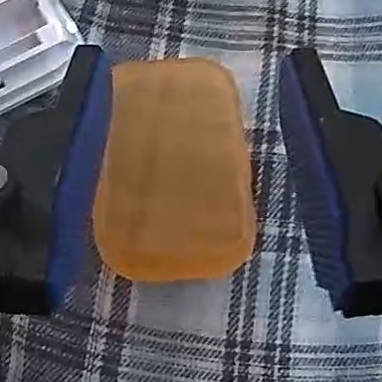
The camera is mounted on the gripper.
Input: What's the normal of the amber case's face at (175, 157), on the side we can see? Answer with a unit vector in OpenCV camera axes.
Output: [-0.06, -0.26, -0.96]
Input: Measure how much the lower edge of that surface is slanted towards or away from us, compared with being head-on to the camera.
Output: 18 degrees towards us
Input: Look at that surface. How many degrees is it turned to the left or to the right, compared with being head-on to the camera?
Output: 5 degrees to the left
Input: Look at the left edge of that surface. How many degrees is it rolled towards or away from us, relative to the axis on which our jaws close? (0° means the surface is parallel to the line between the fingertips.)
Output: 4 degrees away from us
